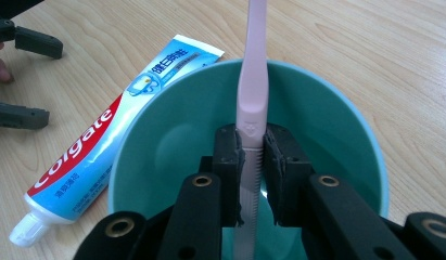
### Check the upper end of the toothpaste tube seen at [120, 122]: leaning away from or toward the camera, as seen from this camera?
Away from the camera

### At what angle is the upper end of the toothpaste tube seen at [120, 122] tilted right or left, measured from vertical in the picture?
39° right

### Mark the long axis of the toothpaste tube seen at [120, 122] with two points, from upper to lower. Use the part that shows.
[198, 27] and [18, 245]

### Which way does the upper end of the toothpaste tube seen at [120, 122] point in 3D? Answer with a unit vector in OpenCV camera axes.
(0.45, -0.79, 0.42)

